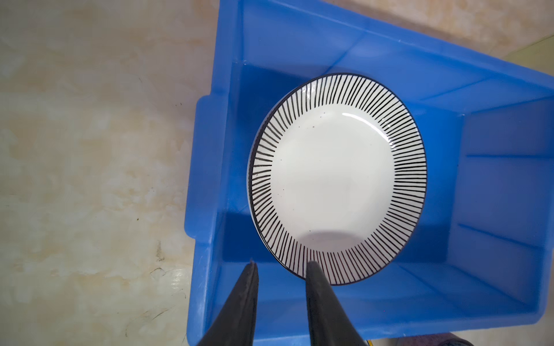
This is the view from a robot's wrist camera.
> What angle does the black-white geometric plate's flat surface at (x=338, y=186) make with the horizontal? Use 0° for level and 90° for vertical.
4°
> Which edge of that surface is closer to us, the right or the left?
the left edge
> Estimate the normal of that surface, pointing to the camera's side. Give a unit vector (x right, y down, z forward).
x=0.26, y=0.05, z=-0.96
